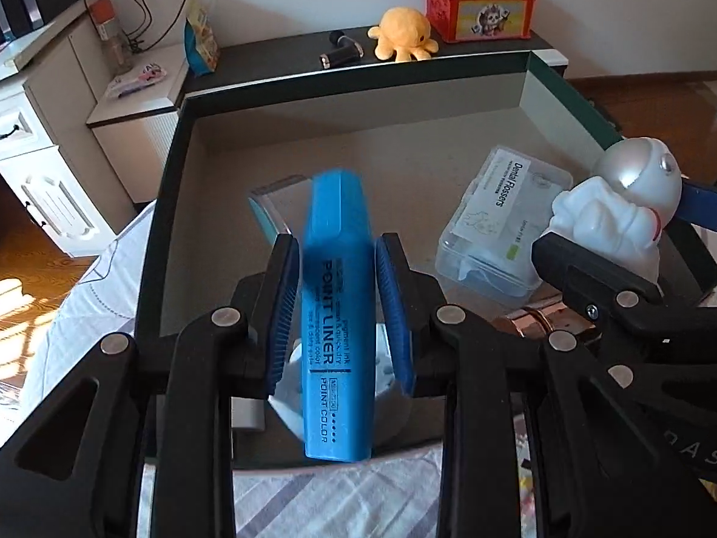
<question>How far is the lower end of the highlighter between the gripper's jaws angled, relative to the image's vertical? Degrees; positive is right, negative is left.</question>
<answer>0</answer>
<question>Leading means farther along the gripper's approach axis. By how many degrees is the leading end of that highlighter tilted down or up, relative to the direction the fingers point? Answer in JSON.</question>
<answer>{"direction": "up", "degrees": 40}</answer>
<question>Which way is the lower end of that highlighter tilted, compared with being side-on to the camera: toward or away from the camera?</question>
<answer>toward</answer>
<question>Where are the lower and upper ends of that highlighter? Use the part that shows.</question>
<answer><340, 461> and <339, 169></answer>
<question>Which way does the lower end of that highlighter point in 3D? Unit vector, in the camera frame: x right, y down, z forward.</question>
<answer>(0.03, 0.96, -0.29)</answer>
